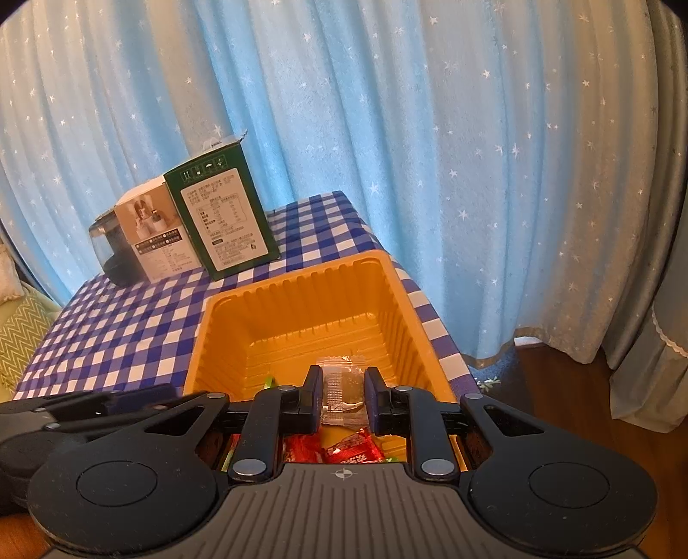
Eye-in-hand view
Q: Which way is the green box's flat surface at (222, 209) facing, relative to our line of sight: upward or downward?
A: downward
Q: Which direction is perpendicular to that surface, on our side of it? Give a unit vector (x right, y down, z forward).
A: [0.22, 0.51, -0.83]
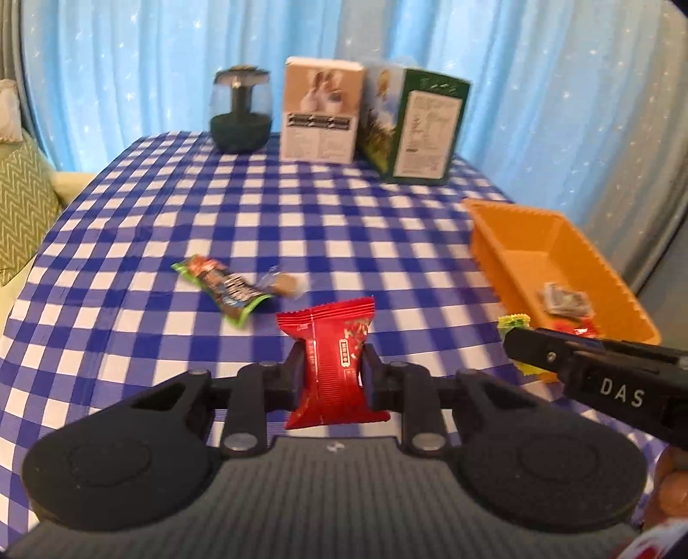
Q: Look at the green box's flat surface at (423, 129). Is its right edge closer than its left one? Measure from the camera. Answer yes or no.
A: no
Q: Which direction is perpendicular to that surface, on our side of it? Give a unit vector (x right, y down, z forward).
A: [0.22, 0.68, -0.70]
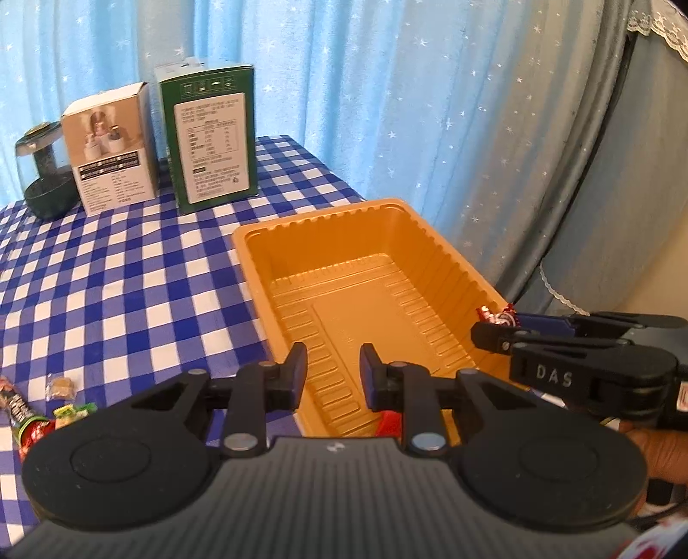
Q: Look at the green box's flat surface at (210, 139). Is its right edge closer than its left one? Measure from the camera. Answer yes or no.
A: no
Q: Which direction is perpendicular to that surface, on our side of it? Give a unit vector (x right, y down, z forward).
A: [0.52, 0.64, -0.57]
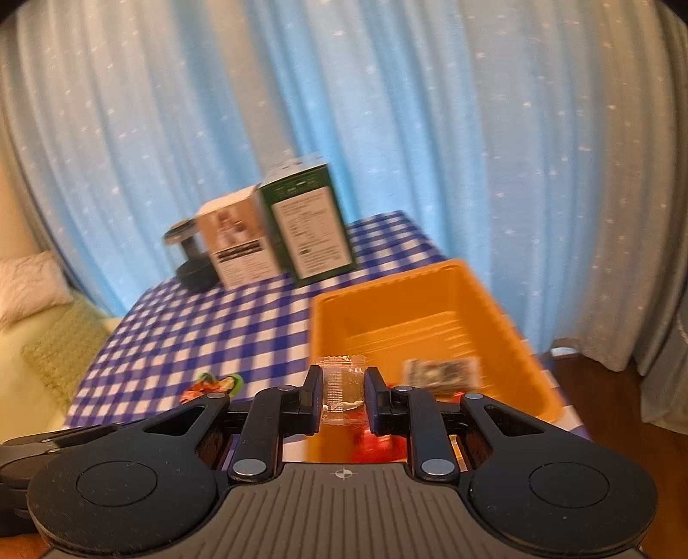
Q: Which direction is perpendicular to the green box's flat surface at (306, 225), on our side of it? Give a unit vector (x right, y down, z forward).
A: [0.13, 0.46, -0.88]
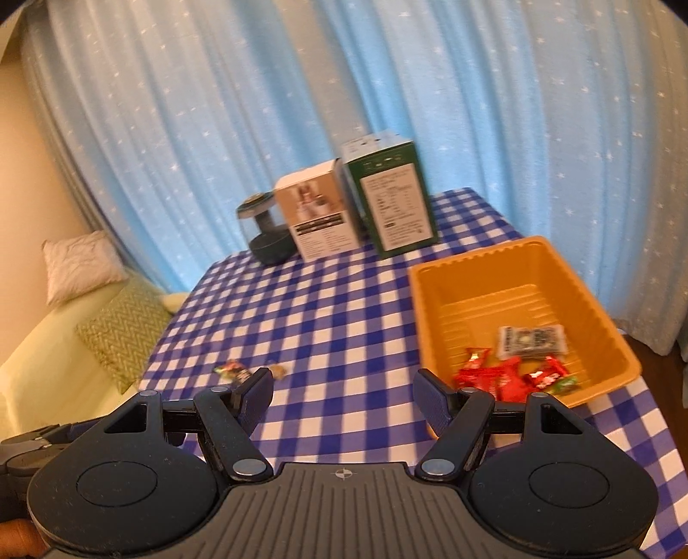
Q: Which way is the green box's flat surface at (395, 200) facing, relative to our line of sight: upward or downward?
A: downward
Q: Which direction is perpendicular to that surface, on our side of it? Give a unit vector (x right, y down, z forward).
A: [0.01, 0.52, -0.85]
